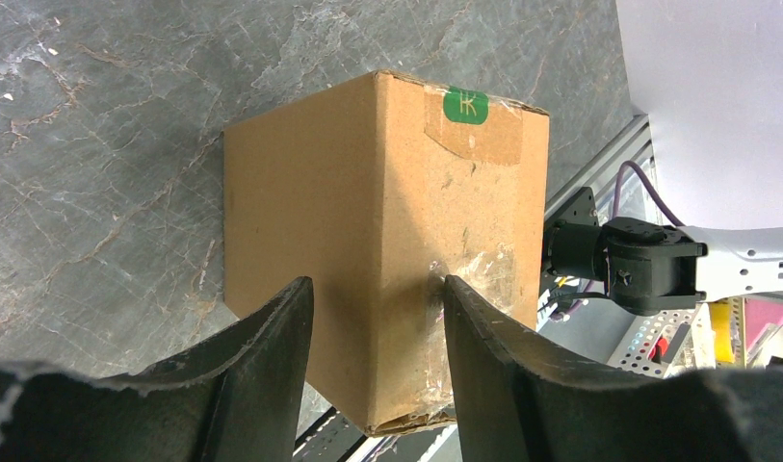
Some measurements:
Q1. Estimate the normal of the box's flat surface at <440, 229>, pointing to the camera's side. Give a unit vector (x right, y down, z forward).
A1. [0.60, 0.10, -0.79]

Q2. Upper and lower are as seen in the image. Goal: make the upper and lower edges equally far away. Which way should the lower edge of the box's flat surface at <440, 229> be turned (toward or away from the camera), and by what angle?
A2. Turn it 7° toward the camera

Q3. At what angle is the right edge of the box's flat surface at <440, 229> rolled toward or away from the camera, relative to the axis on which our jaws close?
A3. 35° away from the camera

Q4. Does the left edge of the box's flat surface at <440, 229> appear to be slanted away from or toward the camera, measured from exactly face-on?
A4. Toward the camera

